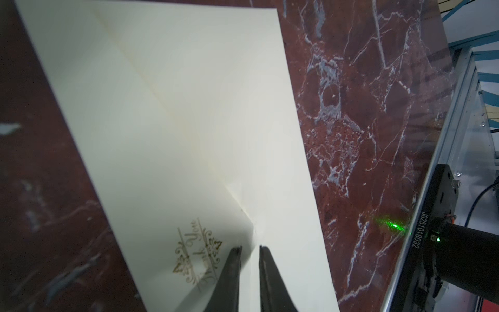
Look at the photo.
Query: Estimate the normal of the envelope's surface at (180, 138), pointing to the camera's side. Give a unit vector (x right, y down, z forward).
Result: (0.48, 0.02, -0.88)
